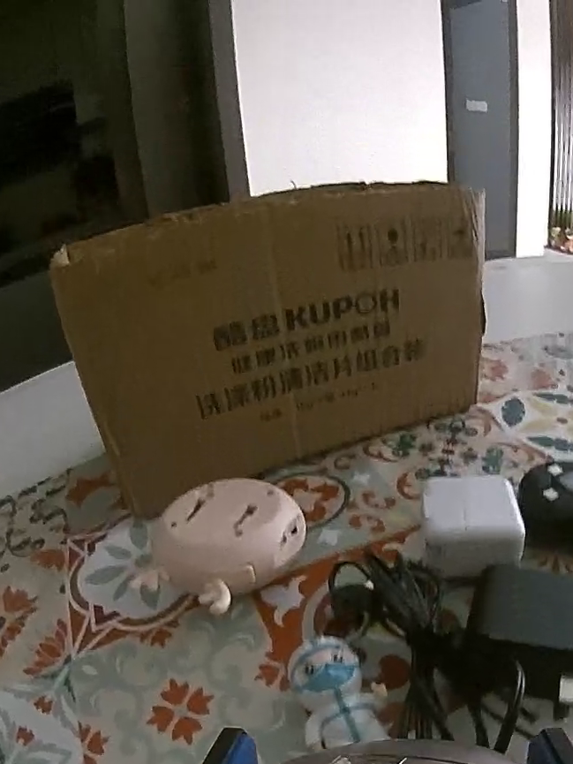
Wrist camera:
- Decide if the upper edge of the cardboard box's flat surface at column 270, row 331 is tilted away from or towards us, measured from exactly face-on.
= Towards
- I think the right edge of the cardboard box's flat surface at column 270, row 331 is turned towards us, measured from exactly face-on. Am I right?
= No
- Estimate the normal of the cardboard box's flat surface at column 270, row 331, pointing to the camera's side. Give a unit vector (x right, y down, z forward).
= (0.33, 0.33, -0.88)
